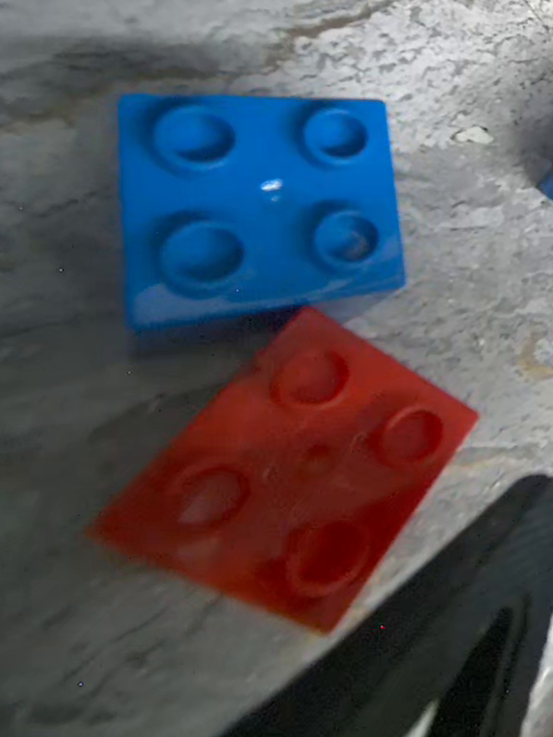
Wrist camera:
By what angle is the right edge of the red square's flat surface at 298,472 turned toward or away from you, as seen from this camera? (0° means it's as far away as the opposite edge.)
11 deg away.
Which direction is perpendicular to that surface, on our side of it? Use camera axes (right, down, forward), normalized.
x=0.16, y=-0.12, z=-0.98
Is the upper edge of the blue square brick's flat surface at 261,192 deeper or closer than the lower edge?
Deeper.
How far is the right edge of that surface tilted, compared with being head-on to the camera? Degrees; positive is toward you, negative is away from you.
-4
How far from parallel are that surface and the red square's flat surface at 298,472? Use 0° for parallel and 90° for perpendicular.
5 deg.
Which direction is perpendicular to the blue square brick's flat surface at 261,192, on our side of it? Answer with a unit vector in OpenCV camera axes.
x=0.08, y=-0.10, z=-0.99
